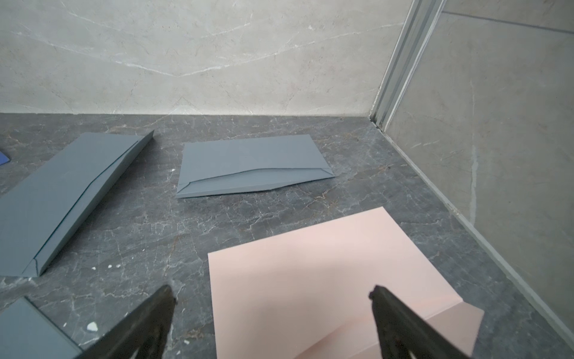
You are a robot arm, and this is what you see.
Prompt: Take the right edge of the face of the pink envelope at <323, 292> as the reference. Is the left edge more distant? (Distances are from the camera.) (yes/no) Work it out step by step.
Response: Normal (right, down, forward): [0.10, -0.74, -0.67]
Result: no

